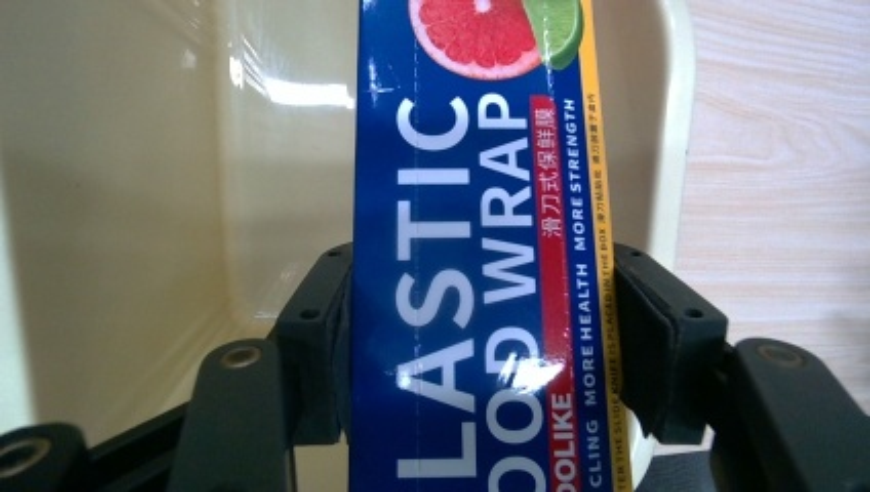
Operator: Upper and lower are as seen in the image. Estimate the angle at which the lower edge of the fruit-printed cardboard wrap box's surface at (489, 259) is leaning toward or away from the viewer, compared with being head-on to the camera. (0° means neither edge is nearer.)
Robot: toward by 7°
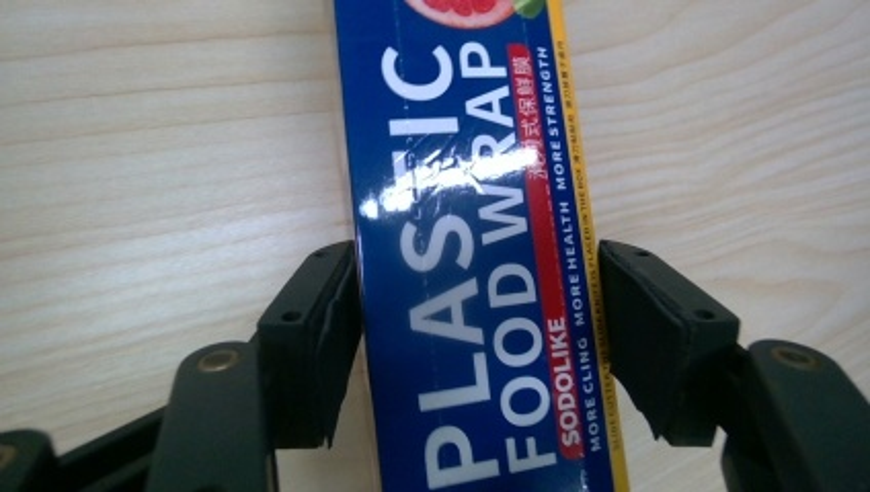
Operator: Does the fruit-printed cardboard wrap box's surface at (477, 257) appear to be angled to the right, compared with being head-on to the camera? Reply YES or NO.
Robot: YES
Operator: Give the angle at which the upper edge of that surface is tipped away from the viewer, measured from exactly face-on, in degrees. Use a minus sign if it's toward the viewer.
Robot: 7
